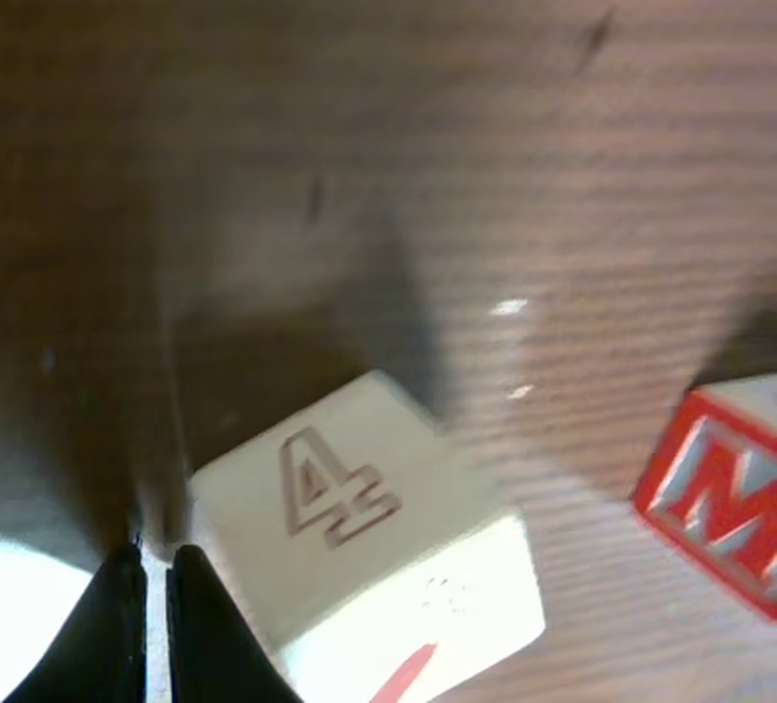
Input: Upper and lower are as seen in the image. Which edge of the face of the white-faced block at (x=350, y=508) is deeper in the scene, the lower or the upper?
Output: upper
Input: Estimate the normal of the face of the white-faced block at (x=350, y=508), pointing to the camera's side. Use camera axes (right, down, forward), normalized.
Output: x=-0.17, y=-0.67, z=-0.72
